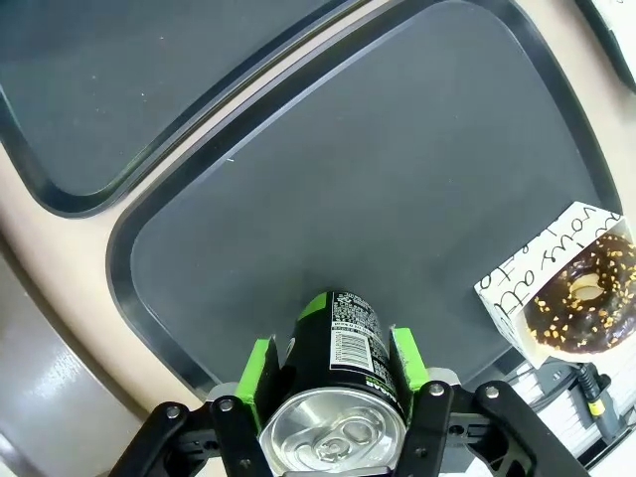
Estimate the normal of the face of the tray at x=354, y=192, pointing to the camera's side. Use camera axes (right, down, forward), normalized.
(0.03, 0.23, -0.97)
